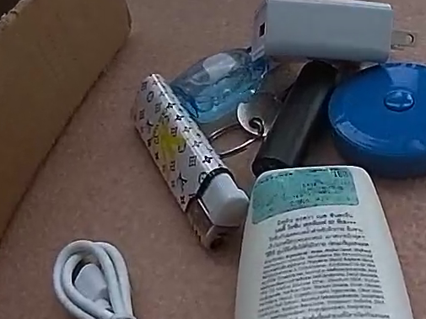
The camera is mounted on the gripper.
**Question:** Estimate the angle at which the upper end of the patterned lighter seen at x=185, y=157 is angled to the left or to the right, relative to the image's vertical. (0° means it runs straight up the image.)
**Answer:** left by 30 degrees

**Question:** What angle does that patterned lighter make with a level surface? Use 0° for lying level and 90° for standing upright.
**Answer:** 3 degrees

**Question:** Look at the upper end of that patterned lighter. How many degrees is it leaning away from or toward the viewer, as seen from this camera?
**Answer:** away by 46 degrees

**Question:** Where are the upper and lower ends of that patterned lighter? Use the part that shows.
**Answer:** x=142, y=79 and x=231, y=235

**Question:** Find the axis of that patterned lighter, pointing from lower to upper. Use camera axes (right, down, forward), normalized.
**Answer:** [-0.40, -0.62, 0.67]

